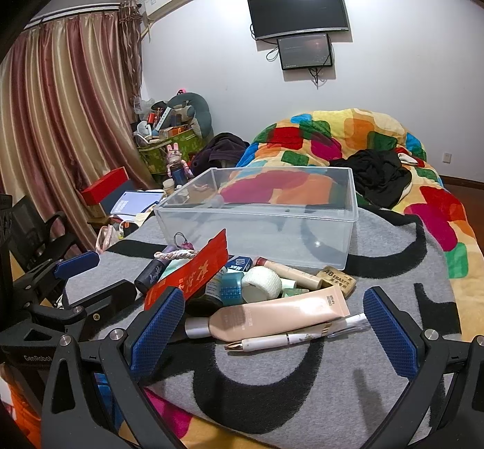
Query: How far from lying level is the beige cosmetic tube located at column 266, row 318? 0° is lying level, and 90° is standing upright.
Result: 8 degrees
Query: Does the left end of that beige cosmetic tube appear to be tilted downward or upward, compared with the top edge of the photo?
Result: downward
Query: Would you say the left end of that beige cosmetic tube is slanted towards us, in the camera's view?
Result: no
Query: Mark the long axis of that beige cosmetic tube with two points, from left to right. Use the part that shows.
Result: column 184, row 330 and column 345, row 298
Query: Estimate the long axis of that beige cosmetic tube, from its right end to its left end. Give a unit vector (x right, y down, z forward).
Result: (-0.96, 0.24, 0.16)
